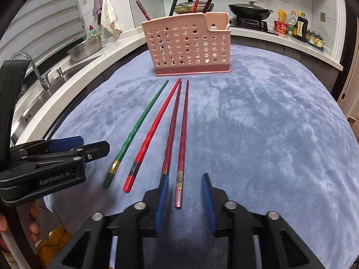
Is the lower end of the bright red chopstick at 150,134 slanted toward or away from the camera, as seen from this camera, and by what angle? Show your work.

Ends: lower 125,192; upper 179,78
Axis, upper to lower (right, down, forward): [-0.26, 0.76, -0.59]
Result: Toward by 40°.

